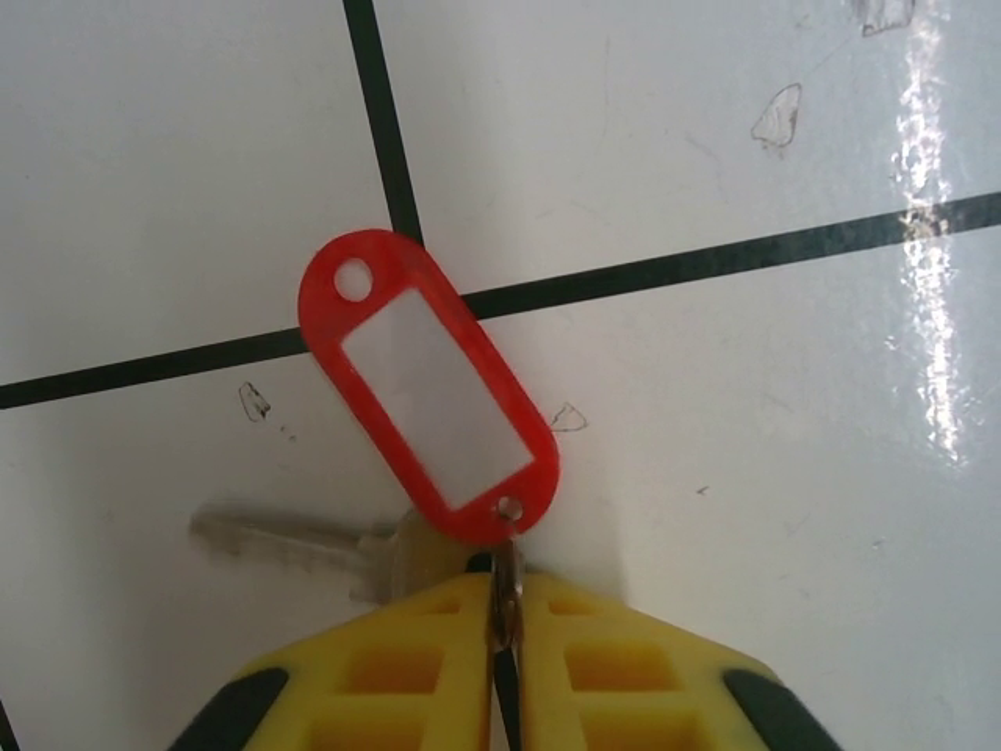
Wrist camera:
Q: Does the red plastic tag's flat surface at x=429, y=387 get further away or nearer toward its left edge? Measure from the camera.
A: Further away.
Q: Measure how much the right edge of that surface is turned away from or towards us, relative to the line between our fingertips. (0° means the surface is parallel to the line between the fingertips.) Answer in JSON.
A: {"direction": "towards", "degrees": 9}
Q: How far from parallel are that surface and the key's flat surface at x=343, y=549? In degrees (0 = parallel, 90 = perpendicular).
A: 1 deg.
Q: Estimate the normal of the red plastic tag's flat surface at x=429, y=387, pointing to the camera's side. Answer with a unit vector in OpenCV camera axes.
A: (-0.15, 0.21, -0.97)
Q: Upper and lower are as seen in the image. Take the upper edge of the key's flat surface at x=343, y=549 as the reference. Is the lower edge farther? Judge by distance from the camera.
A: Yes.
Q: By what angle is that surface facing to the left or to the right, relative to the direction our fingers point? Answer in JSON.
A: {"direction": "left", "degrees": 8}
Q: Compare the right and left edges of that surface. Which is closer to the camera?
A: The right edge.
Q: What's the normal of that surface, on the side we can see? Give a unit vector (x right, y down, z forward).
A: (-0.14, 0.20, -0.97)
